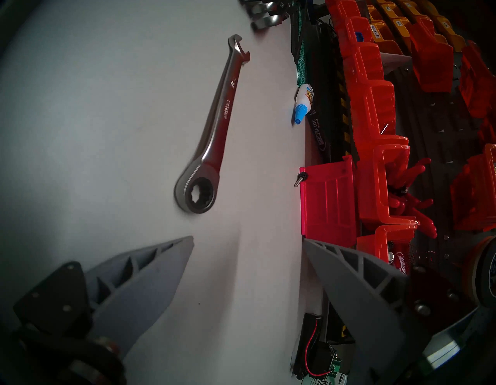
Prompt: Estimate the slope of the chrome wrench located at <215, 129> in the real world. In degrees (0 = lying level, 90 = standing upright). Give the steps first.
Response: Ends: lower <192, 213>; upper <243, 37>
Axis, upper to lower (right, down, forward): (-0.14, 0.91, -0.39)
Up: (0.82, -0.06, -0.57)
Result: 3 deg

